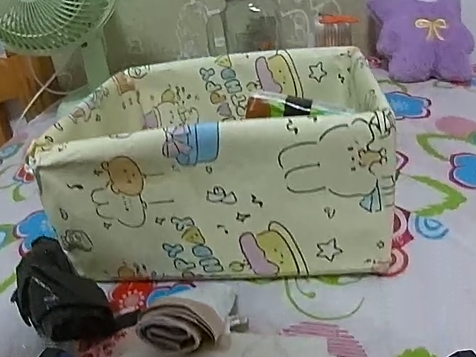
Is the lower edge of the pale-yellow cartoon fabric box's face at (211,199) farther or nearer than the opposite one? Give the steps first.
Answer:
Normal (right, down, forward): (-0.11, 0.51, -0.86)
Result: Farther.
